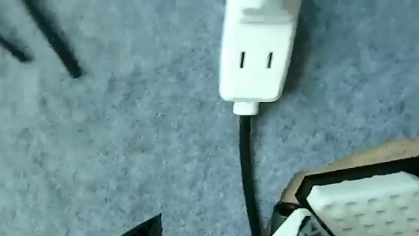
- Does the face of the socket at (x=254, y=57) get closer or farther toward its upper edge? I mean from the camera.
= Closer
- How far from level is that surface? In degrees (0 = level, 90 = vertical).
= 8 degrees
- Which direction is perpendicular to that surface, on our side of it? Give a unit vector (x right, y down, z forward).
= [0.04, 0.35, -0.94]
